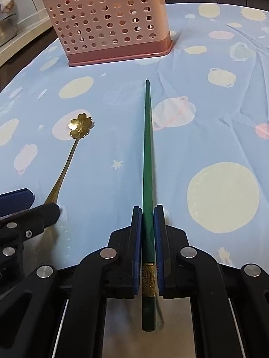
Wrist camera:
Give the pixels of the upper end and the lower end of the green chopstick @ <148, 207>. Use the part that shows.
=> <147, 80> and <148, 331>
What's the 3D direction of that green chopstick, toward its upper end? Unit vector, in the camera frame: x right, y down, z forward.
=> x=0.04, y=-0.77, z=0.64
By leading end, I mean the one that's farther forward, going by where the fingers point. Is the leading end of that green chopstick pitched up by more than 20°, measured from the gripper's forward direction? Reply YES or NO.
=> YES
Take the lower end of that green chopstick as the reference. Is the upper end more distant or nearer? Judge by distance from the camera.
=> more distant
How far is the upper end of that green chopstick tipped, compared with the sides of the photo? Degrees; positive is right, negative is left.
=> 0
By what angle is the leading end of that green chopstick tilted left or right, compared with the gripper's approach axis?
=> 0°
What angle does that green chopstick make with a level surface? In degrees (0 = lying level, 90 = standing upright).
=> 8°
